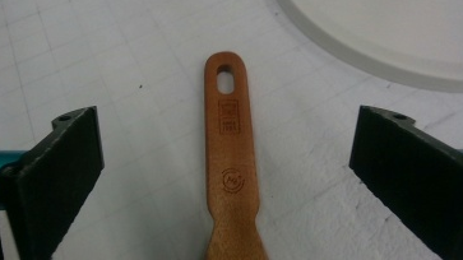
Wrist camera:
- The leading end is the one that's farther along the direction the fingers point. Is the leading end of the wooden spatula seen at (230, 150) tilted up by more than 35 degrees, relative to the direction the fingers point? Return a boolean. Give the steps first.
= Ends: upper (224, 52); lower (236, 259)
Axis, lower to upper (right, down, forward): (-0.05, -0.91, 0.41)
Fingers: (-0.12, -0.39, 0.91)
Result: True
